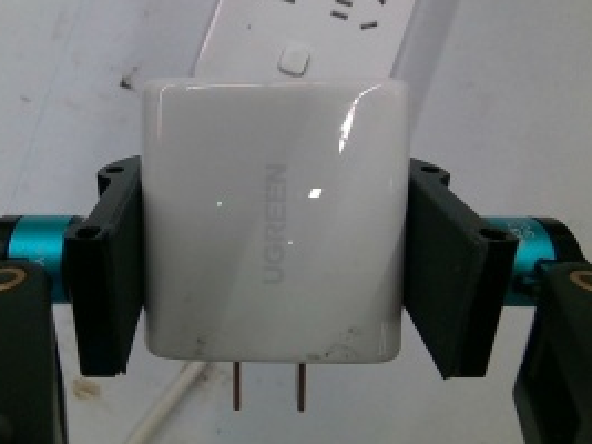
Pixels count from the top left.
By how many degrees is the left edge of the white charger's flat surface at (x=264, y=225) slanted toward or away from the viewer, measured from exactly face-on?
1° toward.
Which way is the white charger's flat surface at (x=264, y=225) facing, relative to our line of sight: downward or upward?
Down.
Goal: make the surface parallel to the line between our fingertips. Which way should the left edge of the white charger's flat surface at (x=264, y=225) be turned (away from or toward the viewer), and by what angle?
Turn it 4° toward the viewer.
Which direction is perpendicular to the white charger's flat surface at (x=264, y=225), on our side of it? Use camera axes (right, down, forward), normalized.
(0.08, 0.15, -0.99)
